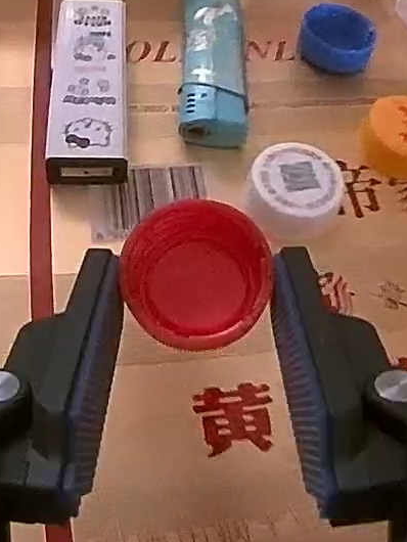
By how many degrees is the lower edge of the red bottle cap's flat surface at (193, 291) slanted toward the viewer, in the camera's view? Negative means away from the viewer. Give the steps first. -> Normal (right, down, forward): [0.10, -0.14, -0.98]
Result: 6
